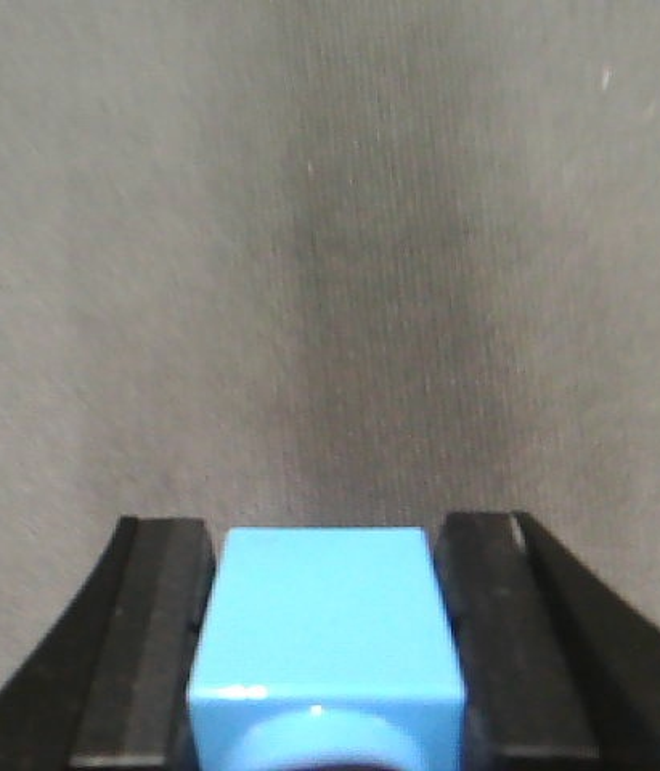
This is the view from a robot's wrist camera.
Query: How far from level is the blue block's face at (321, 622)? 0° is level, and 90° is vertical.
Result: 64 degrees
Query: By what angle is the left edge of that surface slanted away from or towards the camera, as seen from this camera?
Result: 3 degrees towards
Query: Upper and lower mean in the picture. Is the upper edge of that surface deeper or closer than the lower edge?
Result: deeper
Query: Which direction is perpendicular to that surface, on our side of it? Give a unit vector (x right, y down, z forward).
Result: [0.03, -0.92, -0.39]
